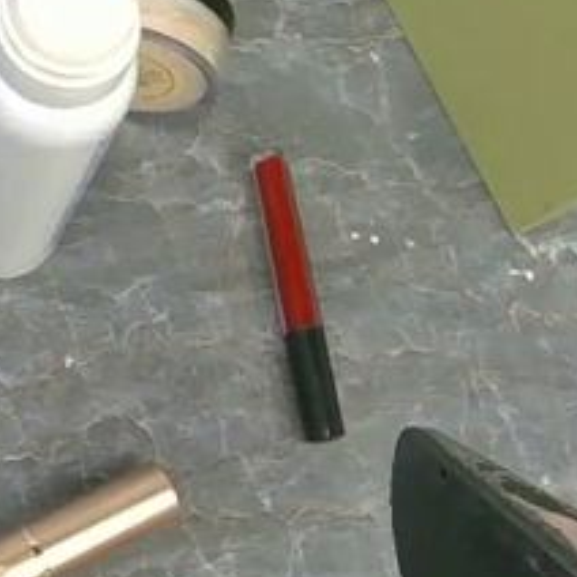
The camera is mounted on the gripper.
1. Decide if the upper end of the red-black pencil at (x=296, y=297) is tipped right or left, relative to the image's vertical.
Left
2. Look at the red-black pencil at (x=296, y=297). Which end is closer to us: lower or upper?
Lower
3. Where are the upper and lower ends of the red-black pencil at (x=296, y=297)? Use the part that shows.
(x=267, y=154) and (x=326, y=441)
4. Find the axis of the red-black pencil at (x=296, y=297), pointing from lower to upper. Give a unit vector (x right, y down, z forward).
(-0.20, -0.96, 0.20)
